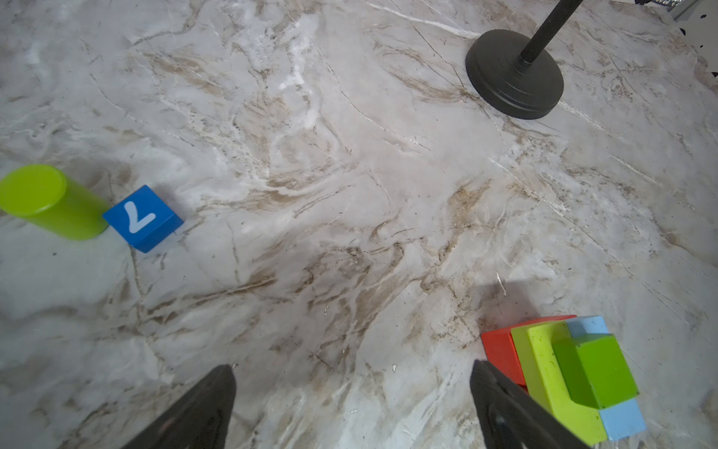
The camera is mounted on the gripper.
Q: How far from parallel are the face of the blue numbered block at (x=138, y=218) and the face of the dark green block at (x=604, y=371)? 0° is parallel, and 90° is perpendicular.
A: 1 degree
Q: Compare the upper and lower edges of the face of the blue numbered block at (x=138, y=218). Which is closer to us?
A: the lower edge
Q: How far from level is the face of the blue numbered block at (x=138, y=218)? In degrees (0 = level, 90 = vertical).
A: 1 degree
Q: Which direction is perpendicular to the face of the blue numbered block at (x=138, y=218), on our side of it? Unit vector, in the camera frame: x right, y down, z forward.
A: (0.19, -0.37, -0.91)
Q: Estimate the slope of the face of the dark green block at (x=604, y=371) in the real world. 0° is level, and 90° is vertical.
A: 1 degree
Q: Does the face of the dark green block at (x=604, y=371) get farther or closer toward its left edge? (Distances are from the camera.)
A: closer
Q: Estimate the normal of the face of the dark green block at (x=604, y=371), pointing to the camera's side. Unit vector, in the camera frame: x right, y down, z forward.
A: (0.18, -0.38, -0.91)
